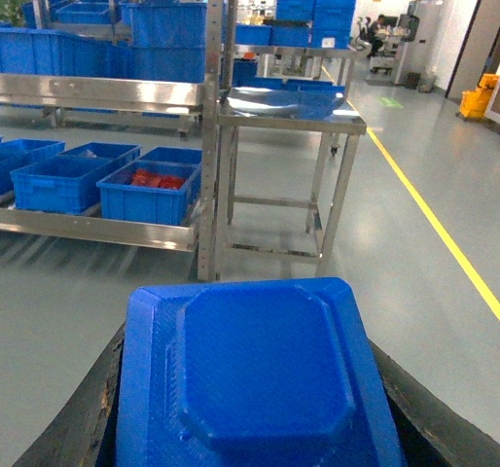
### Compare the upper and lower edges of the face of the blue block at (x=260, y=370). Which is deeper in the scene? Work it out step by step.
Normal (right, down, forward): (0.15, -0.56, -0.82)
Result: Upper

